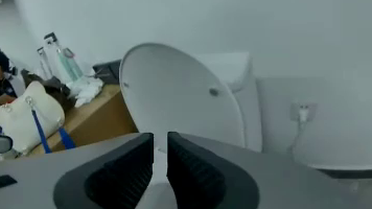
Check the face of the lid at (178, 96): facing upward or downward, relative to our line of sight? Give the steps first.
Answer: Normal (right, down, forward): [-0.53, 0.57, -0.63]
Result: Downward
